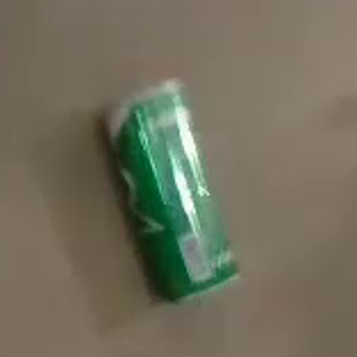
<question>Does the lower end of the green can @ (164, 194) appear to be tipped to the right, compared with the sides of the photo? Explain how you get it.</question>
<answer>Ends: lower (198, 295); upper (133, 93)
Result: yes</answer>
